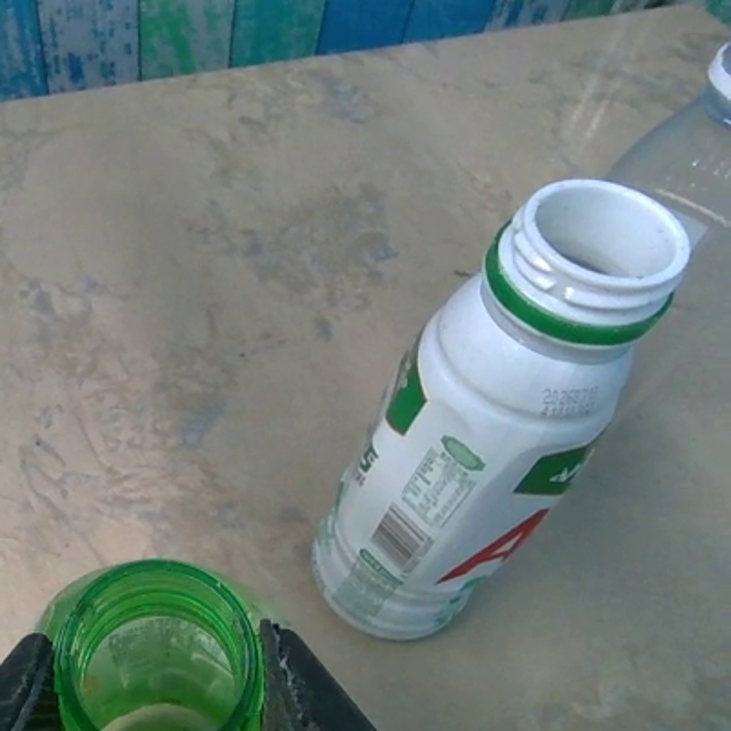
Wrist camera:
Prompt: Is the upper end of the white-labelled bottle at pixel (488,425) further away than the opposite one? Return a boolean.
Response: False

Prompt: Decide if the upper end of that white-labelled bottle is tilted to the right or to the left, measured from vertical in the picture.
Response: Right

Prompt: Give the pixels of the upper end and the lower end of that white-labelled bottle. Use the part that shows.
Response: (628,188) and (365,632)

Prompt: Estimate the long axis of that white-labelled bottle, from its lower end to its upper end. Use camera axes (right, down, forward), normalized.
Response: (0.24, -0.72, -0.65)

